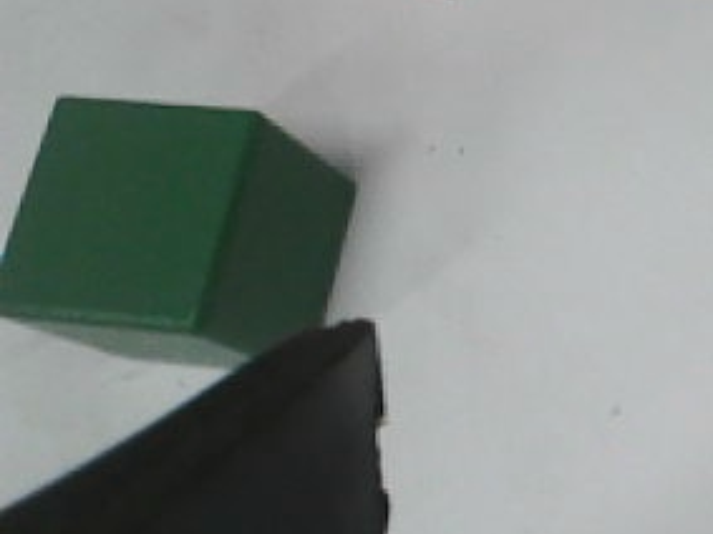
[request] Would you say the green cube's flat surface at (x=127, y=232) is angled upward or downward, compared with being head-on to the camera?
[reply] up
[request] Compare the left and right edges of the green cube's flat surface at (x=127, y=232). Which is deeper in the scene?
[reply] left
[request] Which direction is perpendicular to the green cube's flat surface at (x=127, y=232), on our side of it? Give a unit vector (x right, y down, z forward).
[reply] (-0.41, -0.25, -0.88)
